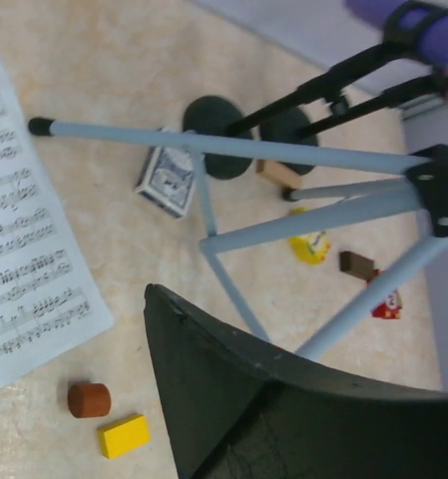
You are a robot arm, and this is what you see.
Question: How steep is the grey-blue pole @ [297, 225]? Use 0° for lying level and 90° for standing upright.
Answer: 90°

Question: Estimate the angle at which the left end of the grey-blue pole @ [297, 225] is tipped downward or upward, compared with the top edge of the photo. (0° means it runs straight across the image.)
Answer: down by 13°

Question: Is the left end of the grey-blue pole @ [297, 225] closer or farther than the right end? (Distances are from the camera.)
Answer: farther

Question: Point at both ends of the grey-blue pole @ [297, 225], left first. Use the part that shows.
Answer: [202, 248] and [417, 196]

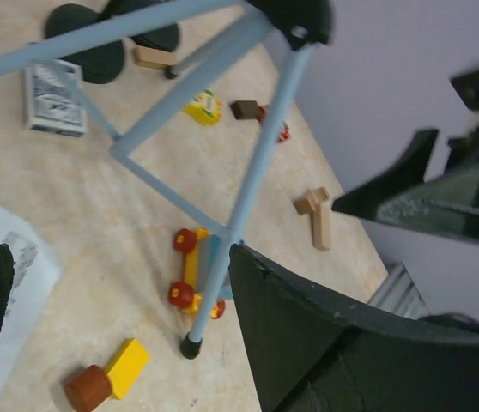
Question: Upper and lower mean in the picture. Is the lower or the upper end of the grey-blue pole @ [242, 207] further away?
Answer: lower

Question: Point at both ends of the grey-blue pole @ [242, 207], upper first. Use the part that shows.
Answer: [302, 44] and [186, 357]

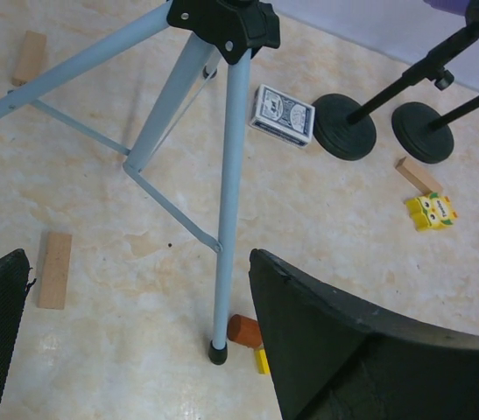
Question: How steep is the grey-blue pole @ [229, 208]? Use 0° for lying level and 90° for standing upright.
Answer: 50°

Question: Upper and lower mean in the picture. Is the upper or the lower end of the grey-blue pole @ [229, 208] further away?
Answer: lower

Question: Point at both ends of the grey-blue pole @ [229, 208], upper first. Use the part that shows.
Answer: [240, 51] and [217, 363]

